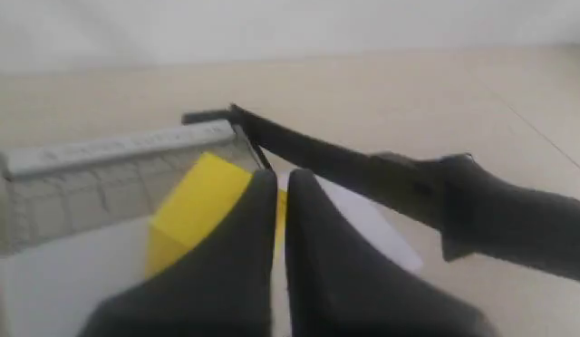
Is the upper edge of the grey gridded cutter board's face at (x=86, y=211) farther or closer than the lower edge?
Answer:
Farther
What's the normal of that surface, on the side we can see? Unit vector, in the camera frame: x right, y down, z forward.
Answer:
[0.21, -0.63, -0.74]
